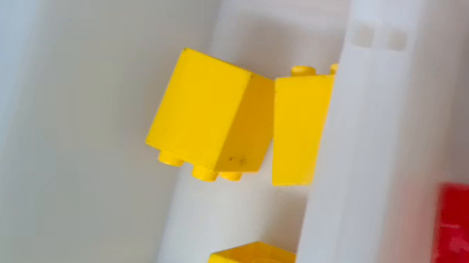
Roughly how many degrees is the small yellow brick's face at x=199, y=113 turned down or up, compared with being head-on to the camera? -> 7 deg up
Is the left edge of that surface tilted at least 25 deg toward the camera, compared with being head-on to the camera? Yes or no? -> no
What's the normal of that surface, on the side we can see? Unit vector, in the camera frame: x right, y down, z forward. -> x=-0.53, y=-0.07, z=-0.85
